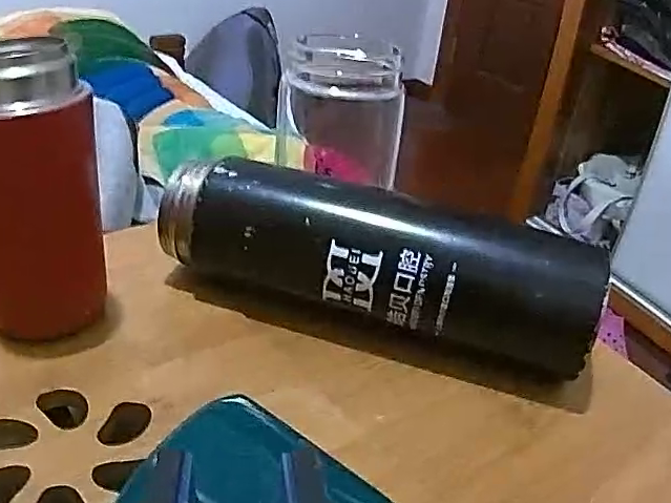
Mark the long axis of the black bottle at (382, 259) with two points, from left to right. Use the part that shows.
(161, 204) and (599, 320)
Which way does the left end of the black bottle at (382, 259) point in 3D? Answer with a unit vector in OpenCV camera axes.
(-0.95, -0.25, 0.20)
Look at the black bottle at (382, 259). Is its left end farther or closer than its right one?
farther
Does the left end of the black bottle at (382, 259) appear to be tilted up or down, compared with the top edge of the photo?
up
